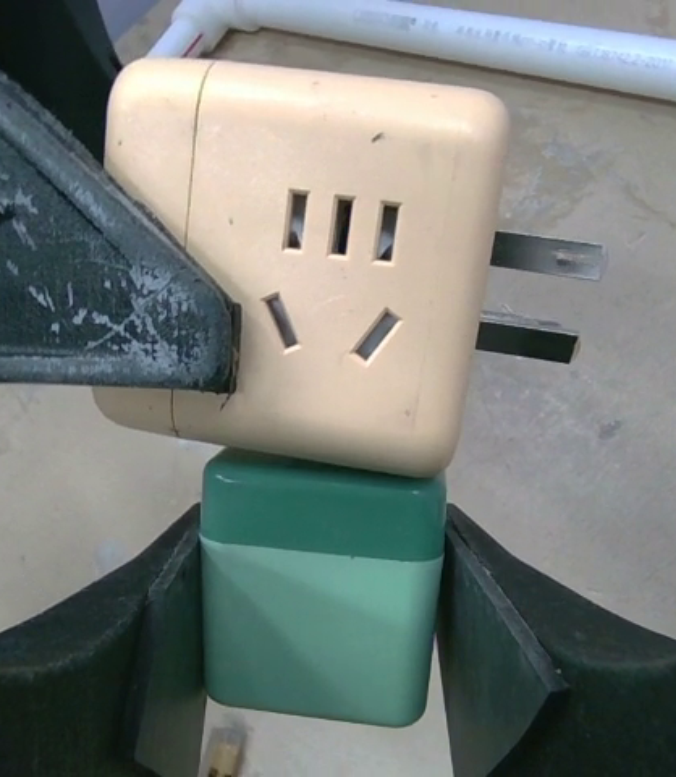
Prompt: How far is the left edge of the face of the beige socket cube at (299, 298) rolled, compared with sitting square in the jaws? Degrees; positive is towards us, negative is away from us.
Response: -6

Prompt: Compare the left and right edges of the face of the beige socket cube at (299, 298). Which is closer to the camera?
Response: Right.

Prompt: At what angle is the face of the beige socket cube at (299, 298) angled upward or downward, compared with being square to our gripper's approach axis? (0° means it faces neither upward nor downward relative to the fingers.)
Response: Up by 37 degrees.

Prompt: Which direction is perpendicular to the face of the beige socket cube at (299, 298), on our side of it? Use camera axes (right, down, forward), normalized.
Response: (-0.10, 0.15, -0.98)

